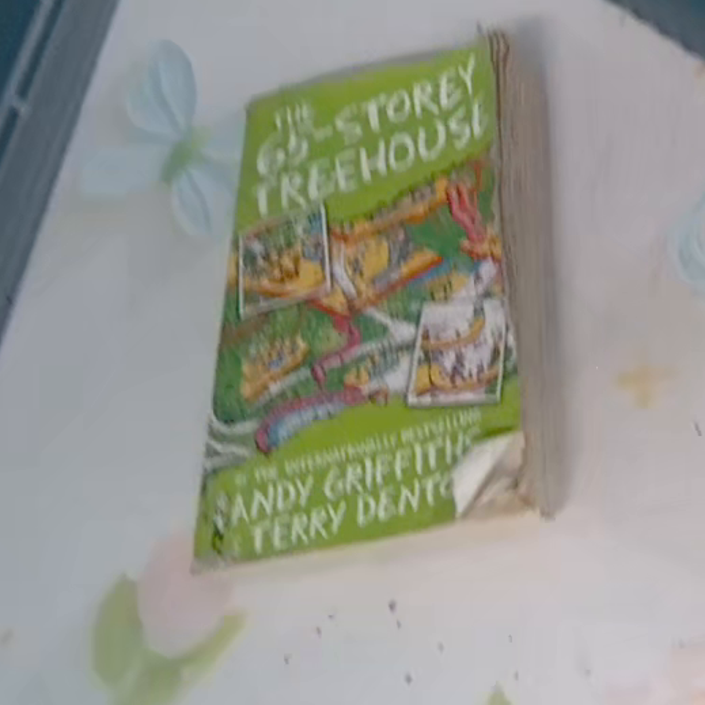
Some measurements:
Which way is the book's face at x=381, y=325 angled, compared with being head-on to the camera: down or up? up
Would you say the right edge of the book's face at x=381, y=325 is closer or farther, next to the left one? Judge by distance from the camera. closer
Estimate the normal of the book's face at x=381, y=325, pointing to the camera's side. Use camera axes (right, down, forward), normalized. (-0.53, -0.33, -0.78)
